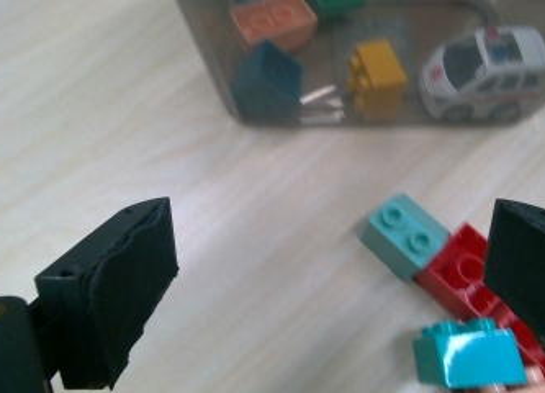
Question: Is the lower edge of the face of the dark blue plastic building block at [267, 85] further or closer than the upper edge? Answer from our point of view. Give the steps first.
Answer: Normal (right, down, forward): x=0.02, y=0.94, z=-0.33
Result: further

